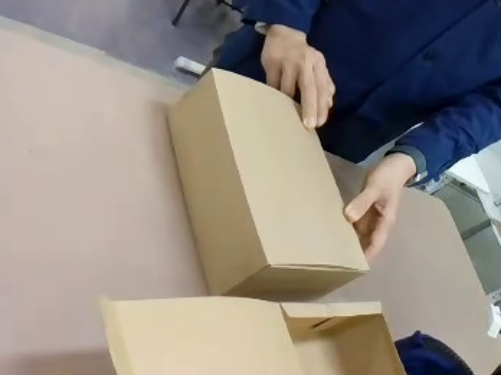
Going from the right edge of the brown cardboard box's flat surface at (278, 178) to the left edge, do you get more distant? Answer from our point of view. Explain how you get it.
Normal (right, down, forward): [0.65, -0.50, -0.57]
Result: no
